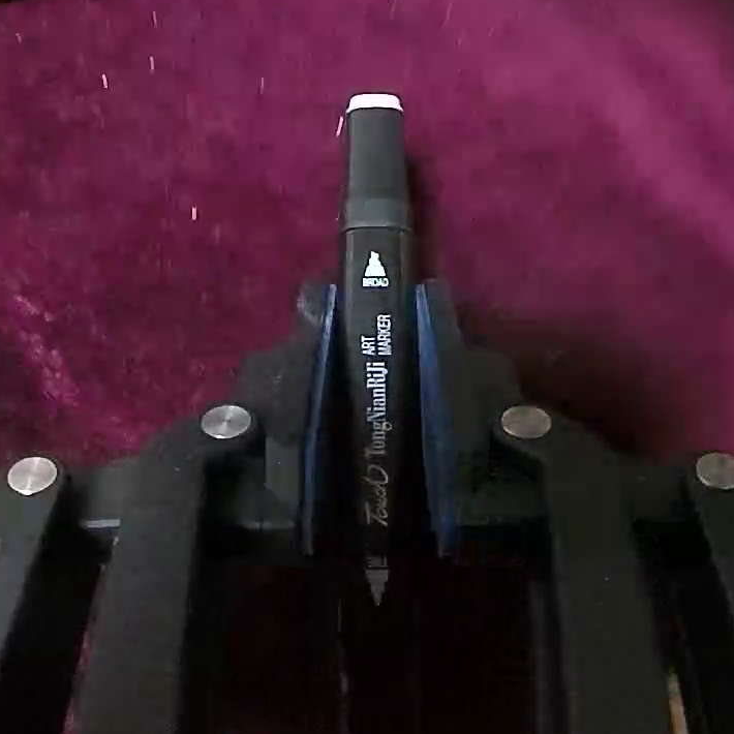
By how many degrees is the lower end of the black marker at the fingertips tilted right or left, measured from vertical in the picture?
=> Right by 1 degree
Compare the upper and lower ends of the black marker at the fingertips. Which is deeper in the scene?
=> The upper end
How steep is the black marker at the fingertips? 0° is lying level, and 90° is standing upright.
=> 1 degree
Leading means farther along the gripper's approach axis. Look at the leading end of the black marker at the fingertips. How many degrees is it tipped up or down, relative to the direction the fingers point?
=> Up by 40 degrees
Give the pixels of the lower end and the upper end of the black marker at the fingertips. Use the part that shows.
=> [384, 604] and [375, 94]
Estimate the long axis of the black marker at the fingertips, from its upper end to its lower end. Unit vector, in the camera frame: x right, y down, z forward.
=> (0.01, 0.97, -0.24)
